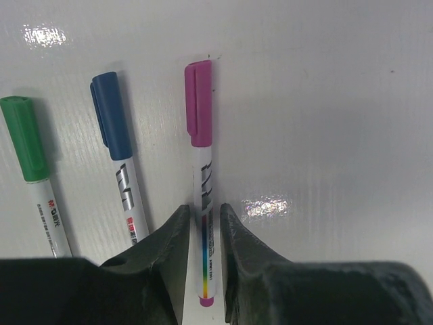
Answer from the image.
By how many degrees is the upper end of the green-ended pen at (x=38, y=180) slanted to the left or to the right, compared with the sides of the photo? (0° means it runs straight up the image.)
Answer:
16 degrees left.
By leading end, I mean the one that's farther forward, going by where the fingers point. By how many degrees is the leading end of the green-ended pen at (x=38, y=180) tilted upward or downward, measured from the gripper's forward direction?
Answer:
60 degrees up.
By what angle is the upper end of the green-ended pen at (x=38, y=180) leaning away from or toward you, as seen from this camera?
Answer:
16 degrees toward.
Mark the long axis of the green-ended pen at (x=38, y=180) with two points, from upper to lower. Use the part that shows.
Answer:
(x=13, y=96) and (x=61, y=259)
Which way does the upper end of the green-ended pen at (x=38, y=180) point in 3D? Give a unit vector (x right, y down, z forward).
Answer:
x=-0.07, y=-0.95, z=-0.29
